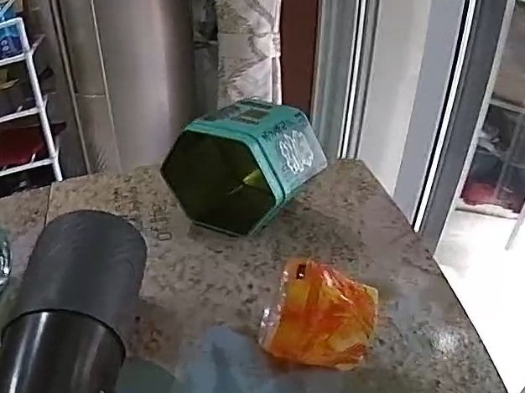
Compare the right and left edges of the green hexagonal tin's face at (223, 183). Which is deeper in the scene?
left
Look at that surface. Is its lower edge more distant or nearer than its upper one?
more distant
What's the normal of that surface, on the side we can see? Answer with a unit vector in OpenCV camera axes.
[-0.49, 0.43, -0.76]
